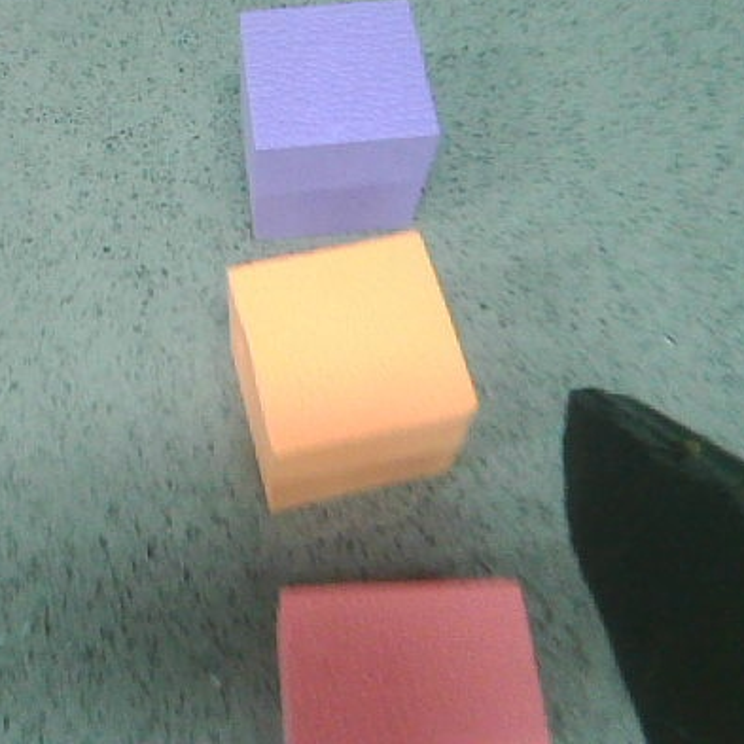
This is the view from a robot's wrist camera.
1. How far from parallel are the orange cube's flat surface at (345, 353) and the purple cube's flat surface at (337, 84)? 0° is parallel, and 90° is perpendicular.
1°
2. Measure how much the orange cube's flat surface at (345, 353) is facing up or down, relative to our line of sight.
up by 23°
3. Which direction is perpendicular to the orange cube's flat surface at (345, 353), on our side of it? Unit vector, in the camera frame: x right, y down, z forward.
(0.10, -0.37, -0.92)
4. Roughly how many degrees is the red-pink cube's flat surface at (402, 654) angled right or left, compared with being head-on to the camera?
right by 7°
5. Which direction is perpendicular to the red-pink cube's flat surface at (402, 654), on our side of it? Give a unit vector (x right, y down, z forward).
(0.09, -0.39, -0.92)
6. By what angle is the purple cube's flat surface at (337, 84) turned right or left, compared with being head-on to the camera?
right by 5°
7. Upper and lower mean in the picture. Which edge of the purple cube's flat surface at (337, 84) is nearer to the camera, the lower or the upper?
lower
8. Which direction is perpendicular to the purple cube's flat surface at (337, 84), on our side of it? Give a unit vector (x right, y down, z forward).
(0.11, -0.35, -0.93)
